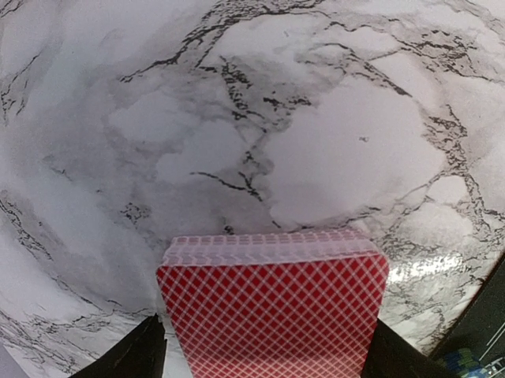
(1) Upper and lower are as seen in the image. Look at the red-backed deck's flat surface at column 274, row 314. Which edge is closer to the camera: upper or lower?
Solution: Upper.
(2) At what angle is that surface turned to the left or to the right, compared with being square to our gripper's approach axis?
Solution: Left by 1°.
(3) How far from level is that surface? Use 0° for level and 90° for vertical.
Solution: 1°.
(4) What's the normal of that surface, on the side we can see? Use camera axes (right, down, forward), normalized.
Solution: [-0.04, 0.29, -0.96]
